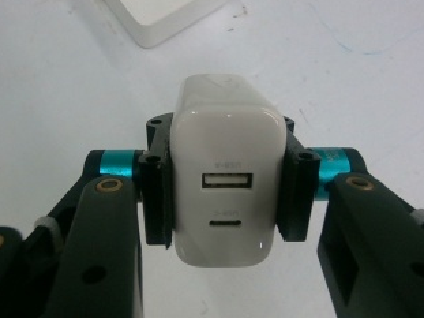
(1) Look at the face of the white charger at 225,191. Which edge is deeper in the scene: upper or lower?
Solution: The lower edge
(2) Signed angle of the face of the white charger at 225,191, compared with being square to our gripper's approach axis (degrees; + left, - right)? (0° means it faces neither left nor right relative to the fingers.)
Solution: 0
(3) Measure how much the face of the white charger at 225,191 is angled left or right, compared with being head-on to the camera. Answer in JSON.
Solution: {"direction": "right", "degrees": 7}
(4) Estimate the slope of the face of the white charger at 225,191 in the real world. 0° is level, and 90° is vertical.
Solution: 32°
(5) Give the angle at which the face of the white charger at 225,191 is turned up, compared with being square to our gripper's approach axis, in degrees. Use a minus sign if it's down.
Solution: -3
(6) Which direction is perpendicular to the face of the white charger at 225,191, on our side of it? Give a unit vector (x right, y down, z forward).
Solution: [0.06, 0.38, -0.92]
